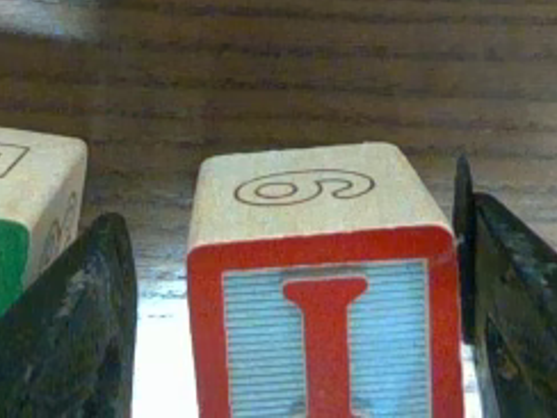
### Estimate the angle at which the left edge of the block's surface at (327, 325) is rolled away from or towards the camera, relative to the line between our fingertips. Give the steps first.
Normal (right, down, forward): x=0.04, y=0.30, z=-0.95
Line between the fingertips: x=1.00, y=0.01, z=-0.01
Result: towards by 3°

